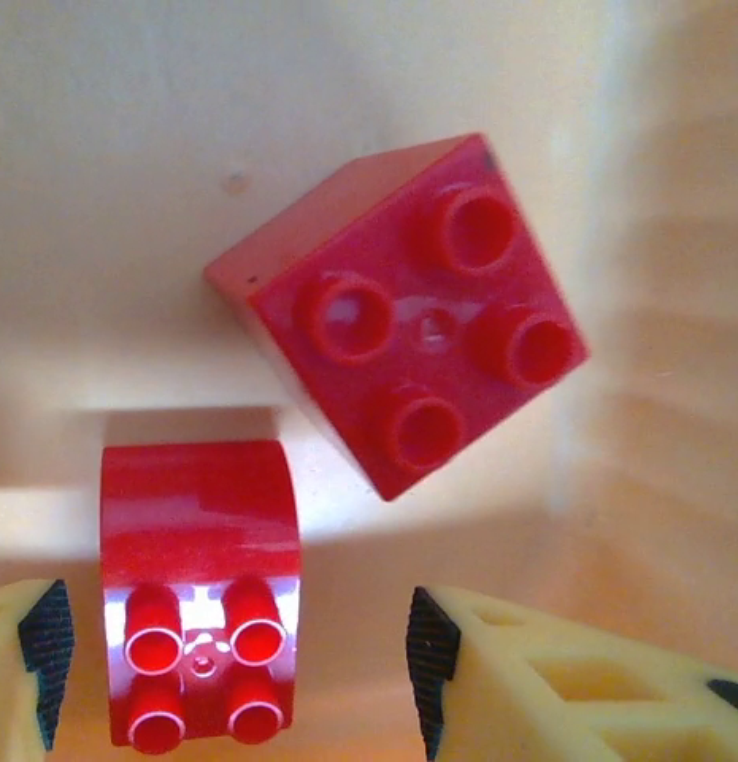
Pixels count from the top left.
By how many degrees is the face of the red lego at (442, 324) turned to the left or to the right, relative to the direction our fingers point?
6° to the right
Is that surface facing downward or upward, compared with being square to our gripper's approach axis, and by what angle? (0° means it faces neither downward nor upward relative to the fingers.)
10° upward
